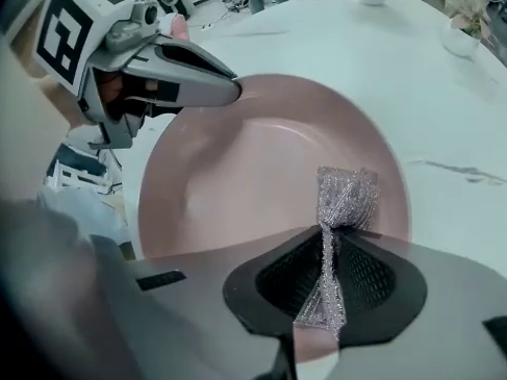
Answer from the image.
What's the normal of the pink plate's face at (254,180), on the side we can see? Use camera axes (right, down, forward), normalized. [-0.47, -0.04, -0.88]
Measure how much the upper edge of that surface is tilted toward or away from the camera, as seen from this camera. 6° away from the camera
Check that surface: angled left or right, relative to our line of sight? Left
